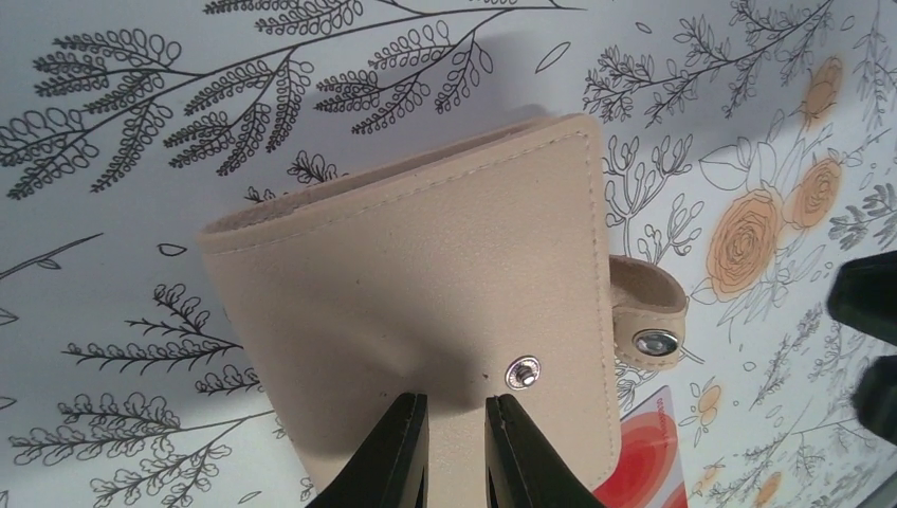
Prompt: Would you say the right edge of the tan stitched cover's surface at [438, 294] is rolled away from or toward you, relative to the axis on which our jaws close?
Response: Away.

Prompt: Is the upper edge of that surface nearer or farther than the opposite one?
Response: Nearer.

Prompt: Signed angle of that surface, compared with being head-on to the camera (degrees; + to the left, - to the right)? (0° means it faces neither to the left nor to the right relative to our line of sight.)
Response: -22

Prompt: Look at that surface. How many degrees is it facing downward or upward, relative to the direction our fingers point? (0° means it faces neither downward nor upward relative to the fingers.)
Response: 3° up.

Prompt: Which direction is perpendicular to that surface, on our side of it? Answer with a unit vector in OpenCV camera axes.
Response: [0.36, 0.34, -0.87]

